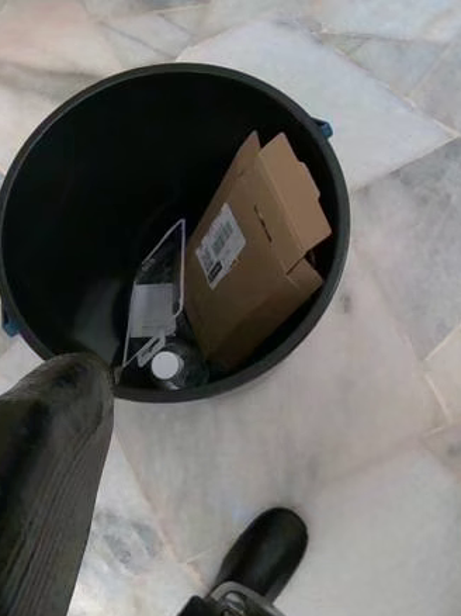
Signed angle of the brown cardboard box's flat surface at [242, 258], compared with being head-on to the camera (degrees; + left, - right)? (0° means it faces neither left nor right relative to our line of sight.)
60

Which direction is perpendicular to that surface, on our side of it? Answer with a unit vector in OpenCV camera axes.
[-0.87, 0.20, -0.46]

